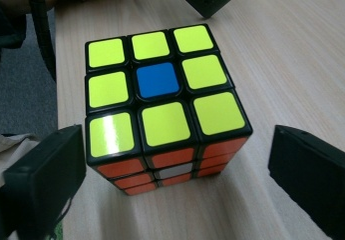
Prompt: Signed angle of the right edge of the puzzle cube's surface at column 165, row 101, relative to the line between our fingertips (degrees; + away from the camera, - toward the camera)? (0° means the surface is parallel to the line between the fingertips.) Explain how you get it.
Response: Normal (right, down, forward): (-0.01, -0.45, -0.89)
Line between the fingertips: (1.00, 0.01, 0.07)
Result: -4

